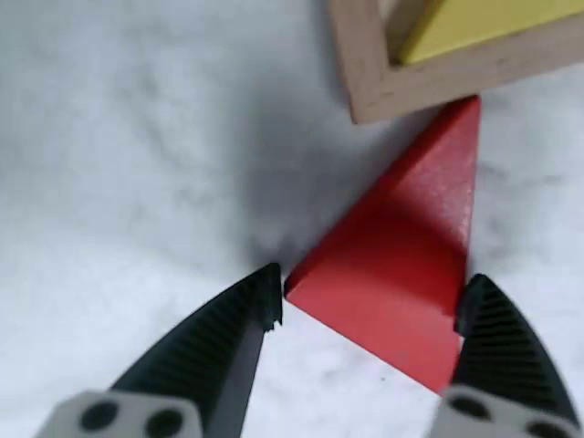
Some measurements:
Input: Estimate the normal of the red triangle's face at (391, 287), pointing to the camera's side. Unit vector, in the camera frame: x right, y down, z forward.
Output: x=0.00, y=0.52, z=-0.86
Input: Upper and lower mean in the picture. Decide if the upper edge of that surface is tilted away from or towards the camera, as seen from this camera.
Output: towards the camera
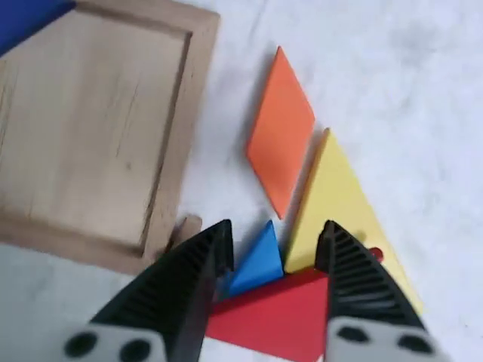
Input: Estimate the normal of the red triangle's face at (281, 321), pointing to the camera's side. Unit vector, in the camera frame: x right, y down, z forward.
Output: x=0.04, y=0.35, z=-0.93
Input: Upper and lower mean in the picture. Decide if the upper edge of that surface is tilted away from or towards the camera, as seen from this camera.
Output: towards the camera
